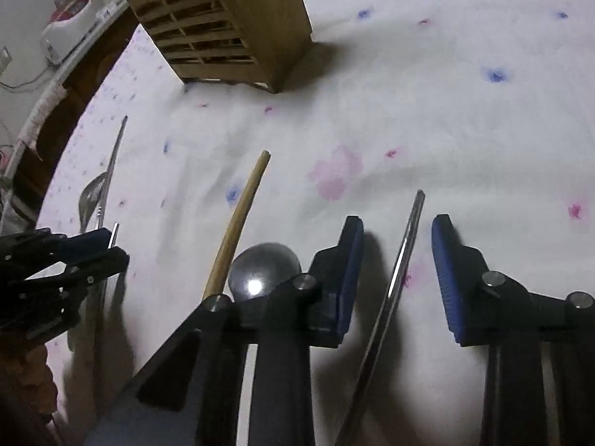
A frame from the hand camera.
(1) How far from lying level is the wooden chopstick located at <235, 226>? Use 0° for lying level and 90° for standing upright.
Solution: 1°
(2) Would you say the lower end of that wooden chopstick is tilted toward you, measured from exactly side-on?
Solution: Yep
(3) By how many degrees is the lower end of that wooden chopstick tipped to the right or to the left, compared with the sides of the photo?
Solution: 20° left
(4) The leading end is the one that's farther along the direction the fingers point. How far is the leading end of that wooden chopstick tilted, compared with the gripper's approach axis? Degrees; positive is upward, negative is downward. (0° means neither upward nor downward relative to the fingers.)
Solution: 41
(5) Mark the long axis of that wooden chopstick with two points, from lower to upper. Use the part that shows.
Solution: <210, 304> and <267, 151>
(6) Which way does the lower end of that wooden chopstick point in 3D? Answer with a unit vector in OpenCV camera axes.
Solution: [-0.32, 0.92, -0.25]
